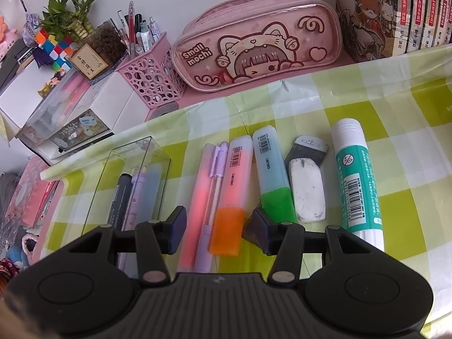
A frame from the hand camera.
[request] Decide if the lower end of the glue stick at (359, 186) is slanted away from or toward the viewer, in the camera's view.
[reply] Toward
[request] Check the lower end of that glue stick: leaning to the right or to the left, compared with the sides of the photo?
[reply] Right
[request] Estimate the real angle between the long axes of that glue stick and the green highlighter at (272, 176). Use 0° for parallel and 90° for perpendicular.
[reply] 10°
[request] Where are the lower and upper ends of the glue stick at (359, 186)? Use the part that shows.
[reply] (368, 254) and (341, 119)
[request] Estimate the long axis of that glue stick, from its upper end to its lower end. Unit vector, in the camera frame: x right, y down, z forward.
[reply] [-0.12, 0.83, -0.55]
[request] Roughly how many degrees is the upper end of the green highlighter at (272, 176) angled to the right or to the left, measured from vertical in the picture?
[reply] Left by 10°
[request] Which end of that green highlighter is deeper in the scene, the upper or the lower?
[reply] Upper
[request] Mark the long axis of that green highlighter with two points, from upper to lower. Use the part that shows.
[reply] (263, 126) and (280, 226)
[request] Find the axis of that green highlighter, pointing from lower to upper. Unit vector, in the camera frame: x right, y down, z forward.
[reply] [-0.01, -0.77, 0.63]
